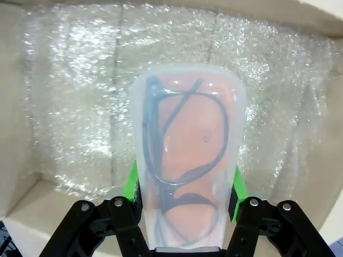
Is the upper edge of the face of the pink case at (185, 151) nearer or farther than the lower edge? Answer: Nearer
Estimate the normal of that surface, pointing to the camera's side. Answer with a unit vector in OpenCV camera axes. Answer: (-0.04, 0.26, -0.97)
